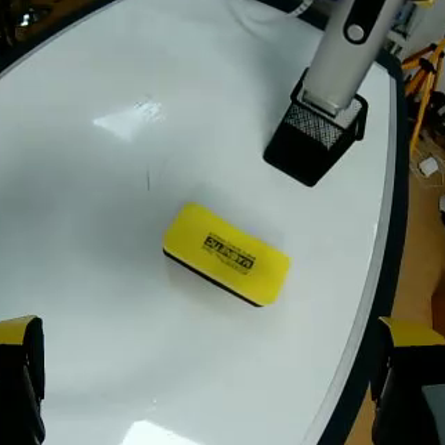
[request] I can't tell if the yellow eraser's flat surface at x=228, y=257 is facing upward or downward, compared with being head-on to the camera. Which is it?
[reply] Up.
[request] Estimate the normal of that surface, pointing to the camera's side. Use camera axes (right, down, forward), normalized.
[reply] (0.19, -0.39, -0.90)
